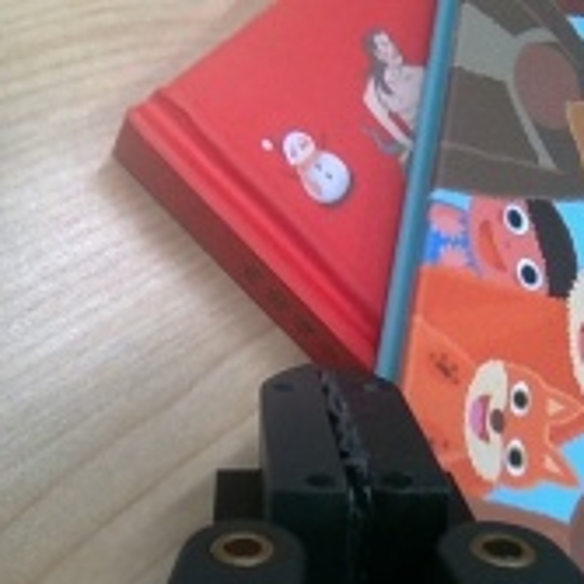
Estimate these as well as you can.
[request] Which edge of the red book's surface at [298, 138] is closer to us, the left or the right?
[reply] Left.
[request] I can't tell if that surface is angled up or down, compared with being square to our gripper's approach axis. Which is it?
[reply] Up.
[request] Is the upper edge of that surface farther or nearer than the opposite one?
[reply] Farther.
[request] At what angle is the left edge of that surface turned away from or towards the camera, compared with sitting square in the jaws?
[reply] 22 deg towards.
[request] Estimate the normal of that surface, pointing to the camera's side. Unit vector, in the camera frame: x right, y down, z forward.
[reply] [0.42, -0.35, -0.83]
